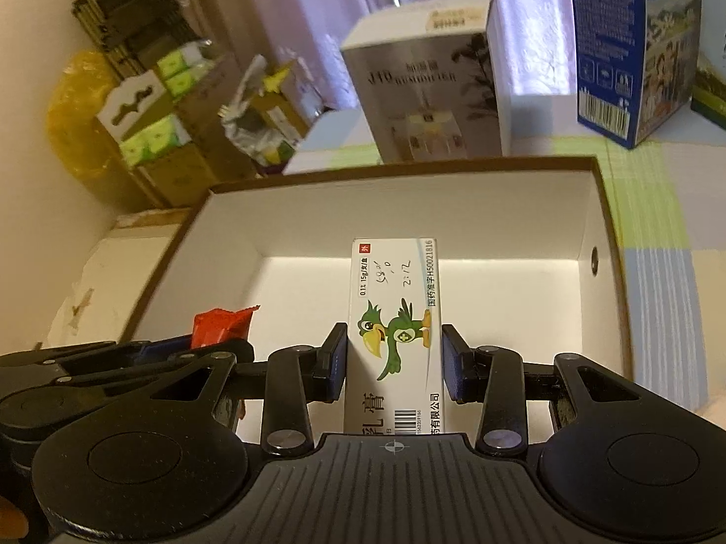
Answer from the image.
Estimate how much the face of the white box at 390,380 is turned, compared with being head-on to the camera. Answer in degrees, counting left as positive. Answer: 8
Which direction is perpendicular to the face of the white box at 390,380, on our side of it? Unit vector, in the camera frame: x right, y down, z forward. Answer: [-0.20, -0.35, -0.92]
